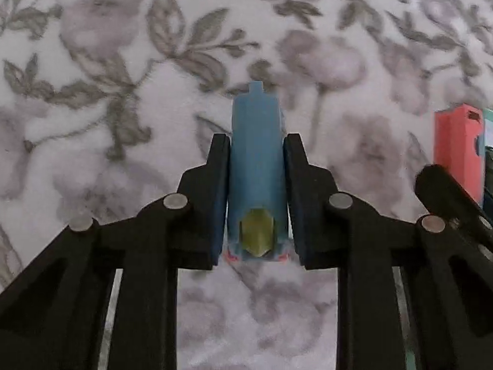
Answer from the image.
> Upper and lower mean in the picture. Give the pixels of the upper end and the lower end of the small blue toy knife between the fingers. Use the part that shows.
(256, 81) and (255, 260)
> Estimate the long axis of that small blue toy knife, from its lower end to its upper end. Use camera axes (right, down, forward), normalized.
(0.02, -0.92, 0.38)
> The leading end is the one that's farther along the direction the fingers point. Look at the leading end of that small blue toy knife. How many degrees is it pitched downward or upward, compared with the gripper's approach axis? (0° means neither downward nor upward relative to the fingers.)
30 degrees up
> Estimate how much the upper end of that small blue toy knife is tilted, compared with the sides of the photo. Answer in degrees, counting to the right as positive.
0
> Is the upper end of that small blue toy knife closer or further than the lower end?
further
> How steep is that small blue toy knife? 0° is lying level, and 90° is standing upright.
22 degrees
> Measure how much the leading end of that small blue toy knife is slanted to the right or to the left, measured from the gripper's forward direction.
1 degree right
